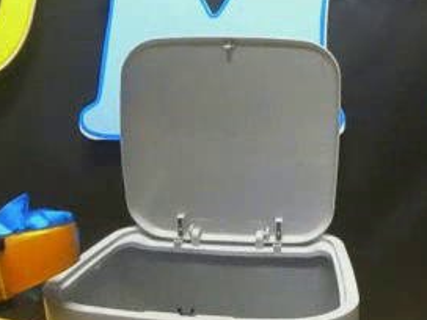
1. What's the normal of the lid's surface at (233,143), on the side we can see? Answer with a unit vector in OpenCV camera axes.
x=-0.20, y=0.25, z=-0.95
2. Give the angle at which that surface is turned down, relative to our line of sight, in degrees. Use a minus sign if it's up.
12
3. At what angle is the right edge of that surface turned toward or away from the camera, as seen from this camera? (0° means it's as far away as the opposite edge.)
Toward the camera by 10°
